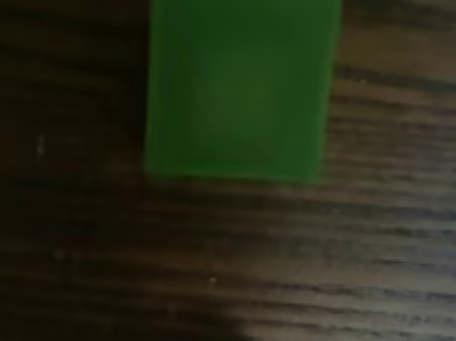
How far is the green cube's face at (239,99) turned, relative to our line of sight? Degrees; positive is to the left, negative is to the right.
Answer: -1
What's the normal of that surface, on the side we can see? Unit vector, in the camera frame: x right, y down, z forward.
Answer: [0.01, 0.05, -1.00]
